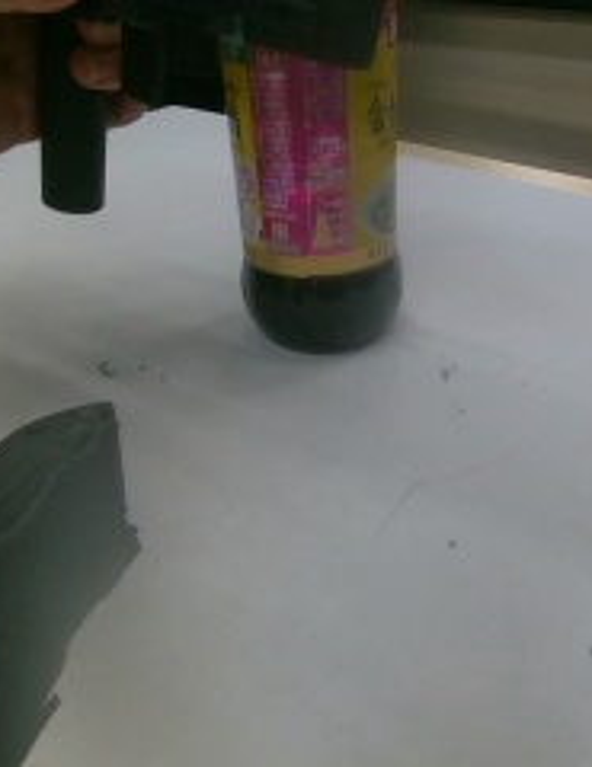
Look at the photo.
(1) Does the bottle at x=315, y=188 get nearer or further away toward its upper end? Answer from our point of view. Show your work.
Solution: Ends: upper x=298, y=3; lower x=330, y=352
Axis, lower to upper (right, down, forward): [-0.11, -0.84, -0.53]
Result: Nearer.
